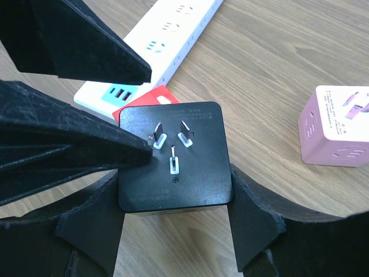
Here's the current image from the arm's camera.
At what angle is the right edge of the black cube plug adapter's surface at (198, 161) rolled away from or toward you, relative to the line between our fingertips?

away from me by 1°

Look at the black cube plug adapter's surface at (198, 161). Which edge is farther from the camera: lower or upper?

the upper edge

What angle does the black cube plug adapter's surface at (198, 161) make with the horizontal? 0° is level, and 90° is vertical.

8°

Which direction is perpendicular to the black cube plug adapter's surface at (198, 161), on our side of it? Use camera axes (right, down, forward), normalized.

x=-0.01, y=-0.35, z=-0.94

